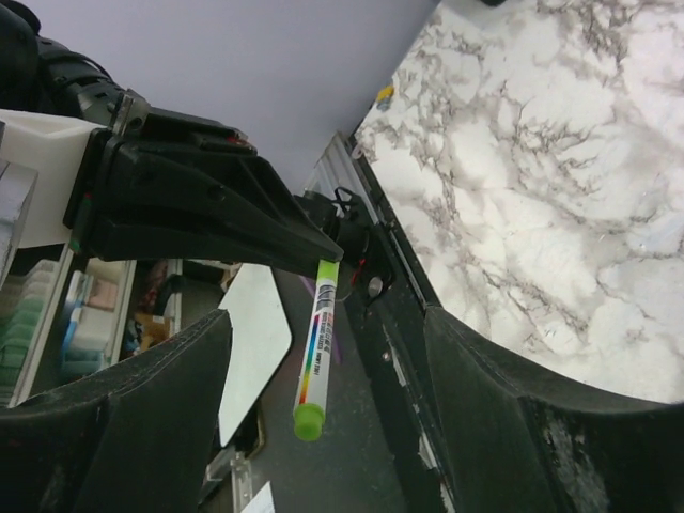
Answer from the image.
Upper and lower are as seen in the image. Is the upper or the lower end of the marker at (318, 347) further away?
upper

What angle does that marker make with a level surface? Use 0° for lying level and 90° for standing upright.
23°

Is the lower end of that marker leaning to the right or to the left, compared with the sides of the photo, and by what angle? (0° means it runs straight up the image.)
left by 7°

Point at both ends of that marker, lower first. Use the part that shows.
(307, 441) and (328, 261)

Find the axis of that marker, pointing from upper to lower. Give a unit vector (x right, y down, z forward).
(-0.02, 0.42, -0.91)

